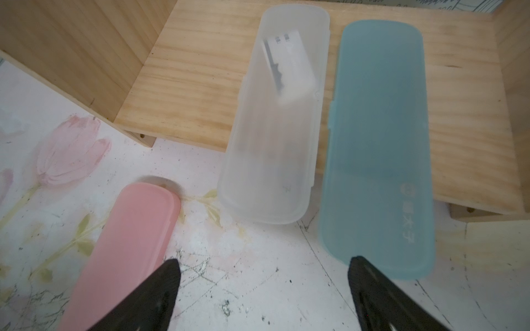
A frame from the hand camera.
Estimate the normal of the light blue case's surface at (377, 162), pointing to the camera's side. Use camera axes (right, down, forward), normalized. x=-0.11, y=-0.33, z=-0.94
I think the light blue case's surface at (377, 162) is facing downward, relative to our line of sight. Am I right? No.
